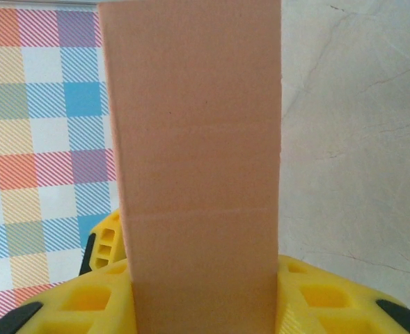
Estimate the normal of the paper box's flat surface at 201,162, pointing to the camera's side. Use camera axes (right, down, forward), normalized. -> (0.05, 0.20, -0.98)
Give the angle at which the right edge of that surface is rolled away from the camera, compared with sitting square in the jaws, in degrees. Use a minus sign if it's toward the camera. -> 3
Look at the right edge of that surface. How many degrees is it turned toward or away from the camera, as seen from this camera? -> away from the camera by 2°
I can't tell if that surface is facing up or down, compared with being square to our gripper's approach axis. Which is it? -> up
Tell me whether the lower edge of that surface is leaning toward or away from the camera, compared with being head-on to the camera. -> away from the camera
